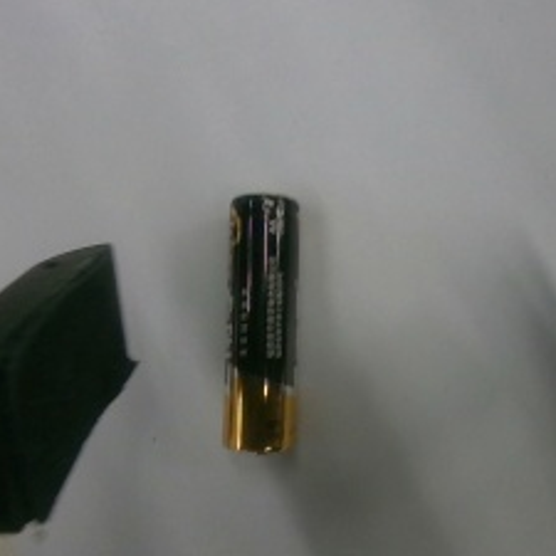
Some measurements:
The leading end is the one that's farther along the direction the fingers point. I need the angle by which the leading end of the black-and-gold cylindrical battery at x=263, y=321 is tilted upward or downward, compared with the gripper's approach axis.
69° up
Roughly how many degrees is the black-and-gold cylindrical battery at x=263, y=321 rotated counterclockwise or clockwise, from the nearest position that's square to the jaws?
1° CCW
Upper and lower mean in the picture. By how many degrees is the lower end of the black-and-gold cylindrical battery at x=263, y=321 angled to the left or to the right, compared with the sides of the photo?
0°
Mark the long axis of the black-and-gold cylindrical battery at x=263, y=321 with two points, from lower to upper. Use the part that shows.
x=264, y=453 and x=262, y=194
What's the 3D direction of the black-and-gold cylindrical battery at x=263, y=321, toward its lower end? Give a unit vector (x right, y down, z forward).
(0.01, 1.00, -0.06)
